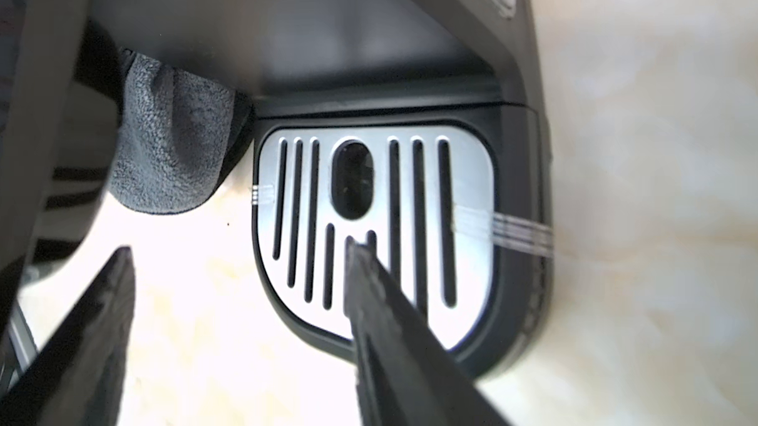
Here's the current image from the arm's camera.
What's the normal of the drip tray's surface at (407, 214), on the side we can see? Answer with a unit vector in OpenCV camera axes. [-0.53, -0.01, -0.85]
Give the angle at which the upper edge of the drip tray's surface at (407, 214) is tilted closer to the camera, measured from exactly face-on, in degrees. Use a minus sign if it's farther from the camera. 0
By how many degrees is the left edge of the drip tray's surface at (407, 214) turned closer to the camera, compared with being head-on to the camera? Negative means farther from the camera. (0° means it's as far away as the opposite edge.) -29
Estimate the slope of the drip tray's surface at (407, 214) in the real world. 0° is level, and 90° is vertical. 3 deg
